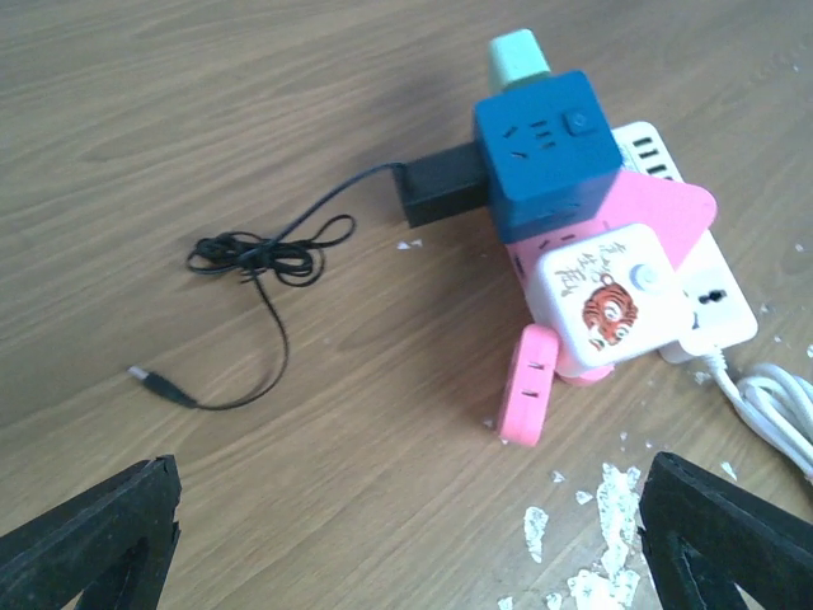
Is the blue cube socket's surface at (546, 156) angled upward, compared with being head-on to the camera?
yes
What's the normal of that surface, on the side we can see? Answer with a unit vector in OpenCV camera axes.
(-0.13, -0.23, -0.96)
